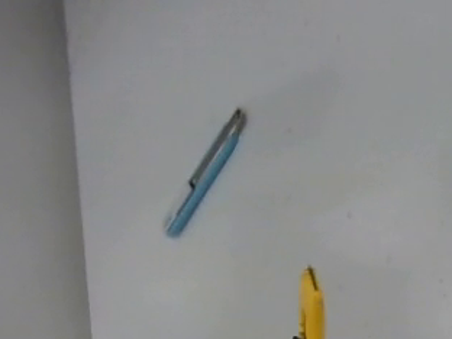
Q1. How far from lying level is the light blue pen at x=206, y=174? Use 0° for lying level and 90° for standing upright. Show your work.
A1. Ends: lower x=169, y=236; upper x=243, y=111
Axis, upper to lower (right, down, forward): (-0.42, 0.65, 0.63)
Up: (-0.86, -0.08, -0.51)
Result: 1 deg

